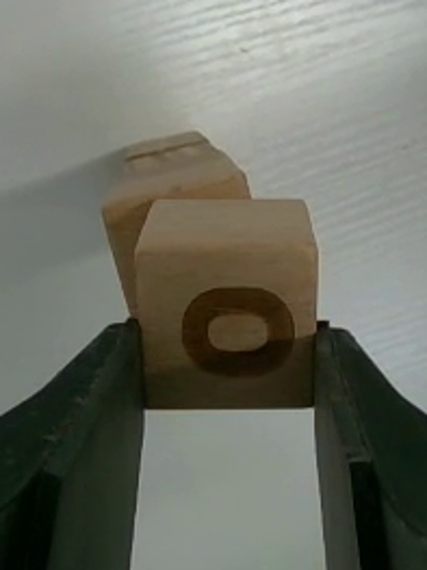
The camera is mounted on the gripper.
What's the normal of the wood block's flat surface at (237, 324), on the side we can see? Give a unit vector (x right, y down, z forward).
x=-0.01, y=0.33, z=-0.94
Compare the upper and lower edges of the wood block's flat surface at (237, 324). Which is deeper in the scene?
The lower edge.
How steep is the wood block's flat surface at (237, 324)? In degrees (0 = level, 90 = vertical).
8°.
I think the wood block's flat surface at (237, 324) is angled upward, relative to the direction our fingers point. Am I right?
Yep.
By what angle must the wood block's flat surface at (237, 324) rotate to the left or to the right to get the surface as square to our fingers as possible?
Turn it to the left by 3°.
